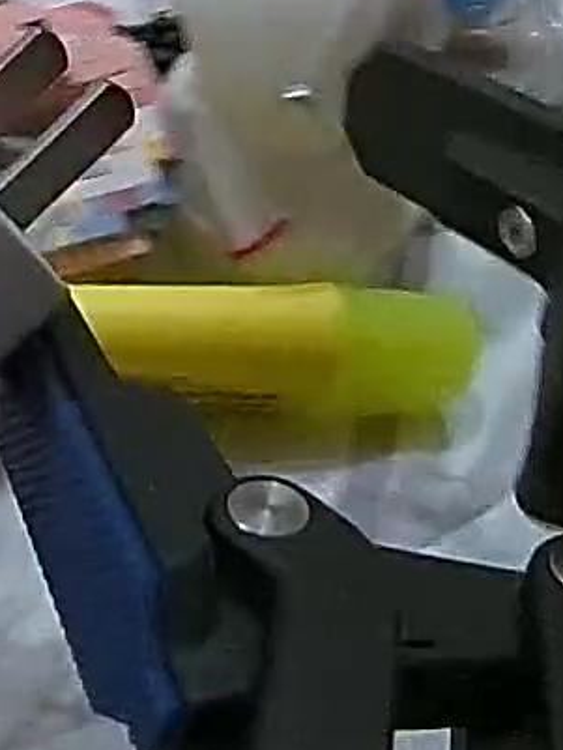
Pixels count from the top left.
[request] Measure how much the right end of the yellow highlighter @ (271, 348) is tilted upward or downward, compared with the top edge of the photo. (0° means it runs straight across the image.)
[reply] Downward by 5 deg
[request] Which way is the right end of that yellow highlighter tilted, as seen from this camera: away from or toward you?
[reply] Away from me
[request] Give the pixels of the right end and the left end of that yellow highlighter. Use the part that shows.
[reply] (476, 362) and (64, 326)
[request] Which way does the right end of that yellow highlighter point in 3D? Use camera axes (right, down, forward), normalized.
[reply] (0.90, 0.10, 0.43)
